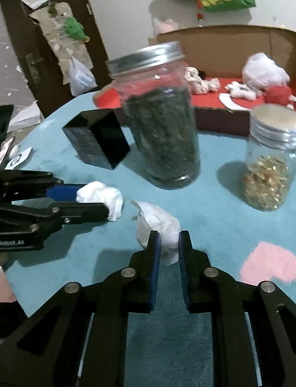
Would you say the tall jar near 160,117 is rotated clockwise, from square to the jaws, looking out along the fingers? No
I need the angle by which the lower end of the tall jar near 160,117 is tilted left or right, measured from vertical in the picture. Right by 14°
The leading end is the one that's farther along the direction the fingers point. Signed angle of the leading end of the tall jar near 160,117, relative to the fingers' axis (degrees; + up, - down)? -58
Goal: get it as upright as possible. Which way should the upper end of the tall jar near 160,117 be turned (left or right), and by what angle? Turn it left by 1°
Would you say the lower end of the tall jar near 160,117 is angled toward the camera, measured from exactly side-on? No
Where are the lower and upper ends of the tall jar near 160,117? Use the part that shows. 177,188 and 142,48
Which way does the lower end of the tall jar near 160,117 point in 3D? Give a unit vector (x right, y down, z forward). (0.27, 0.65, 0.71)
